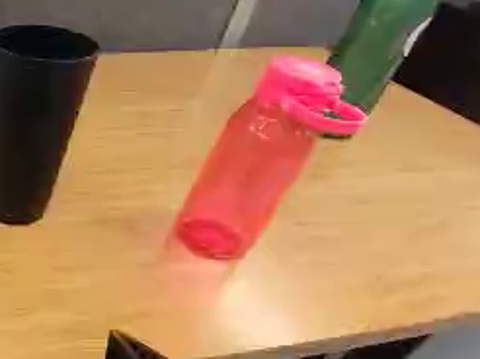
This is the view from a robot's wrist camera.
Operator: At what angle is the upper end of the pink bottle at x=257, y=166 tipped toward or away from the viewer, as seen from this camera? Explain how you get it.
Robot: Ends: upper x=324, y=63; lower x=199, y=254
Axis, lower to upper (right, down, forward): x=0.42, y=-0.80, z=-0.43
Result: 24 degrees toward the viewer
